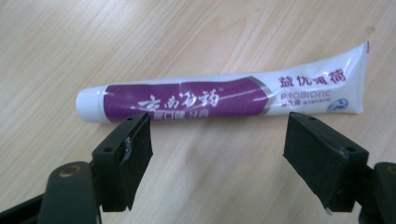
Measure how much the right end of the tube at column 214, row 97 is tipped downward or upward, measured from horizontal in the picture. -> 4 deg upward.
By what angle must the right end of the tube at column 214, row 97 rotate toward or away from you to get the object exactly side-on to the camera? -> Turn it 4 deg away from me.
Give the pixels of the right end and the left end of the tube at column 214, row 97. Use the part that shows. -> column 369, row 86 and column 76, row 107
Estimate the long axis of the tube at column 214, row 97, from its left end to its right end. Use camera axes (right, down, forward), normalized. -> x=0.99, y=-0.06, z=-0.13
